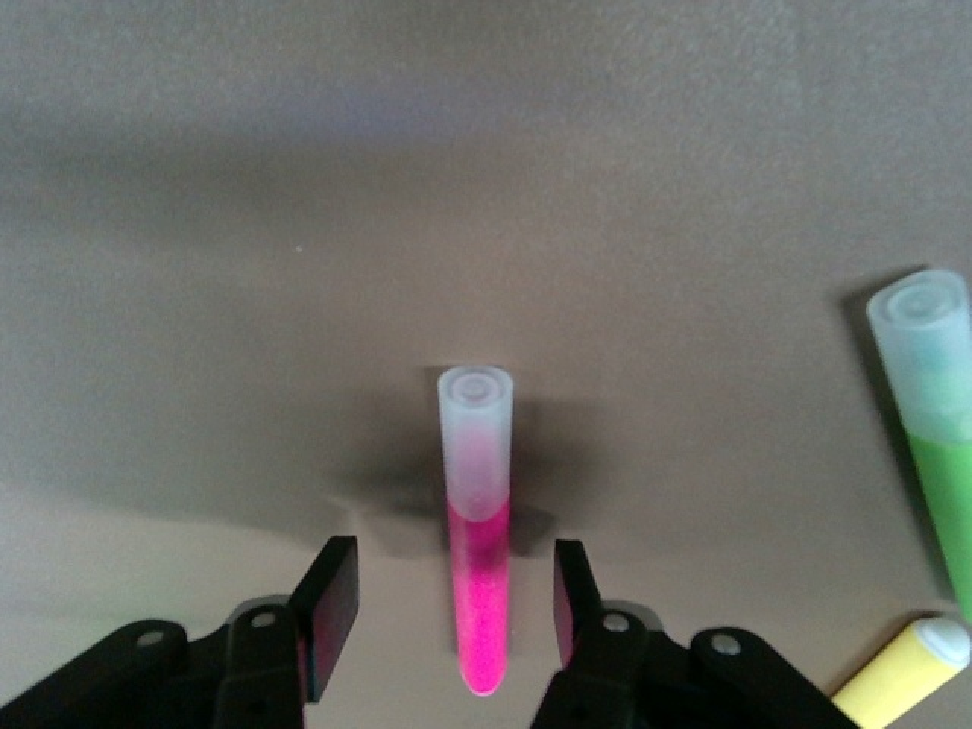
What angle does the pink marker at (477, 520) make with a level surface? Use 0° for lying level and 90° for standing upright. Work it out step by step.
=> Ends: lower (482, 695); upper (474, 366)
Axis, upper to lower (right, down, forward): [0.01, 0.81, 0.58]
Up: [-0.04, 0.61, -0.79]
Result: 2 deg
